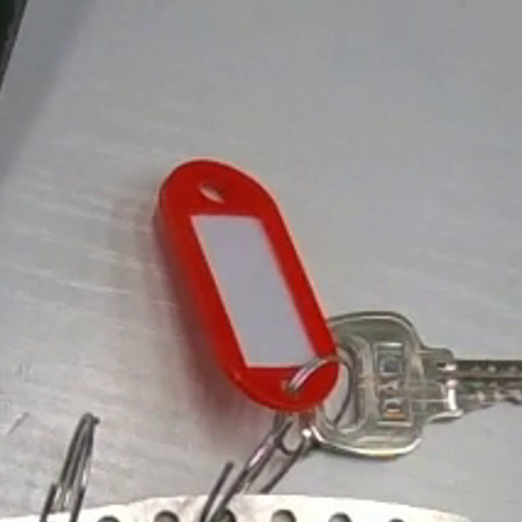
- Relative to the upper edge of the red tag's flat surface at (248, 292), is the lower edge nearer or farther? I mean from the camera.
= nearer
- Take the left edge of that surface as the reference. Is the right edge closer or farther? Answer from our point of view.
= farther
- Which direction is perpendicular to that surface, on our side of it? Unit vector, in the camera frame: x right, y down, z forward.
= x=0.34, y=-0.57, z=-0.74
